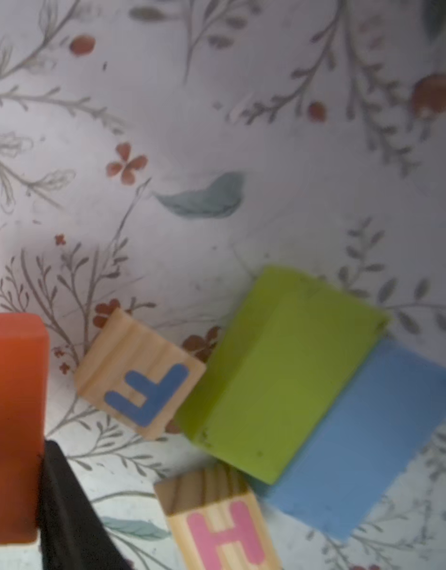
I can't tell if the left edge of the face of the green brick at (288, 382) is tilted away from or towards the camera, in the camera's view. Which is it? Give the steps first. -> Normal (right, down, forward): x=0.50, y=0.20, z=-0.84
Result: Towards the camera
